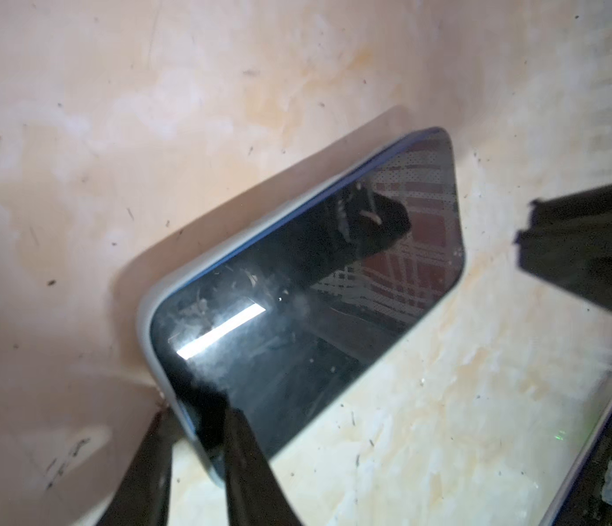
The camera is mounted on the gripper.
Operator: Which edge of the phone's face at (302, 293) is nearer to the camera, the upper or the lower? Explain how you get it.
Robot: Normal (right, down, forward): (0.68, 0.11, -0.72)
Result: The upper edge
